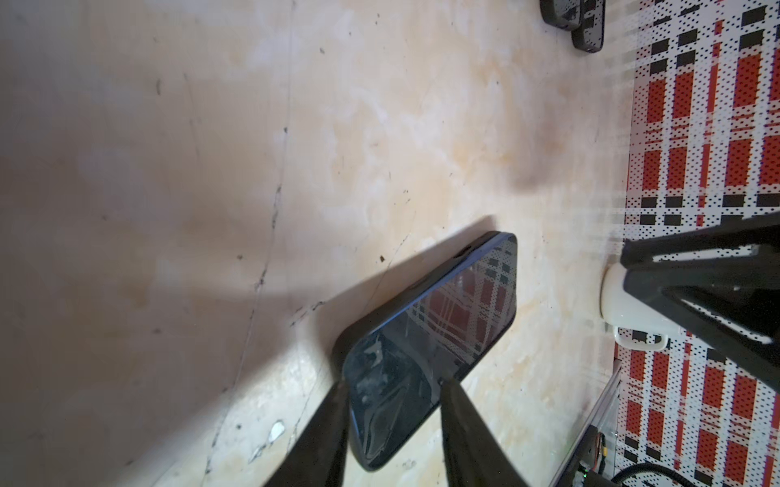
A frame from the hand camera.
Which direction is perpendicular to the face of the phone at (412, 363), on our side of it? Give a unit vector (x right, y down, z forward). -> (0.61, 0.06, -0.79)
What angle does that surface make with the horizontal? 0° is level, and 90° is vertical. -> 3 deg
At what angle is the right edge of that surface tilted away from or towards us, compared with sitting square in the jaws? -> away by 38 deg
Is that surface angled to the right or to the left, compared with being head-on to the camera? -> right
